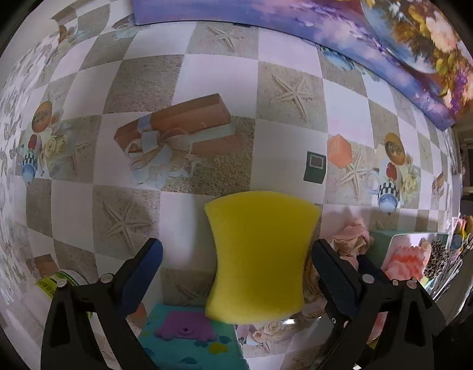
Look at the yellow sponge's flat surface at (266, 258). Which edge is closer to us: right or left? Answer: Left
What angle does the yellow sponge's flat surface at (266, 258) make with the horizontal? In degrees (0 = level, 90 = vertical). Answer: 1 degree
